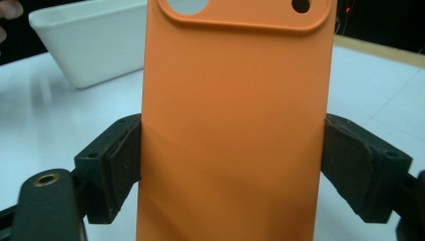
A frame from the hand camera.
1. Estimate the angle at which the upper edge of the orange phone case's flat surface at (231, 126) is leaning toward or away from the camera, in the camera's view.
toward the camera by 7 deg
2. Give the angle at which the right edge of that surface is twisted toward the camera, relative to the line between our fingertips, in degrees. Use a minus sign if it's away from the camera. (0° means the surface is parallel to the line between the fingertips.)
2
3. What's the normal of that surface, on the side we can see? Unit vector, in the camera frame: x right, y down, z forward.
x=-0.02, y=0.10, z=-1.00
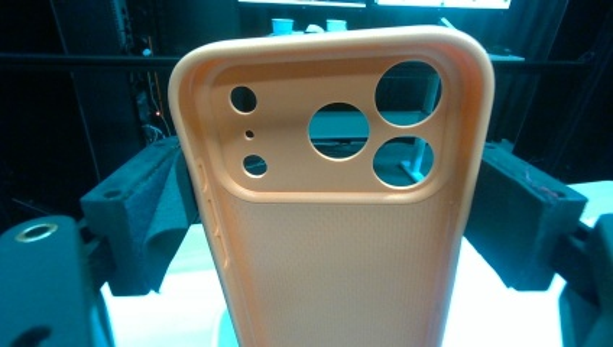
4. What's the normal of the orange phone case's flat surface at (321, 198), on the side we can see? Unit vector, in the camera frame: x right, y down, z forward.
x=-0.11, y=0.37, z=-0.92
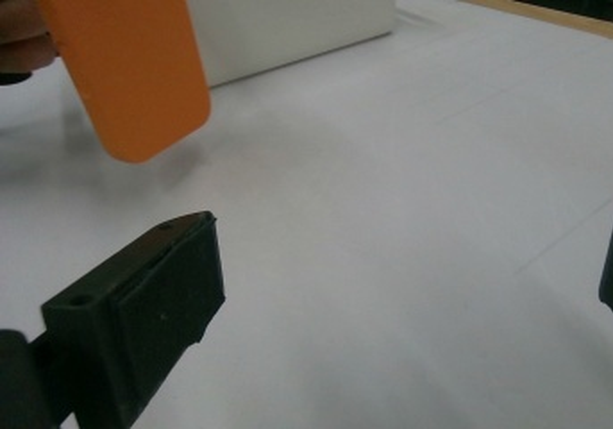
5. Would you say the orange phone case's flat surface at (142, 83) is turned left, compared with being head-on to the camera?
nope
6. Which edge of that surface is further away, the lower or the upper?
the lower edge
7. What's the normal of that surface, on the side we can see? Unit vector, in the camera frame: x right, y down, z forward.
x=0.77, y=0.33, z=-0.54
